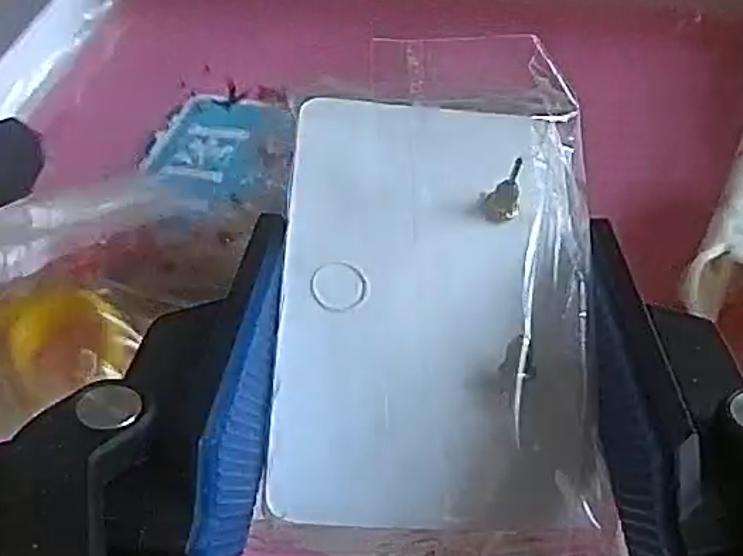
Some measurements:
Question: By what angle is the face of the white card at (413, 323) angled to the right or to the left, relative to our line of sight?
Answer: to the left by 3 deg

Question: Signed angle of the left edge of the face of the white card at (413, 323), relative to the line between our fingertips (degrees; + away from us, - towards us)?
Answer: 2

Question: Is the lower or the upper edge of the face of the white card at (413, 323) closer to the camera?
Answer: the lower edge

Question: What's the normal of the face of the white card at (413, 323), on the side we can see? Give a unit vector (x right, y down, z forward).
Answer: [-0.08, -0.46, -0.89]

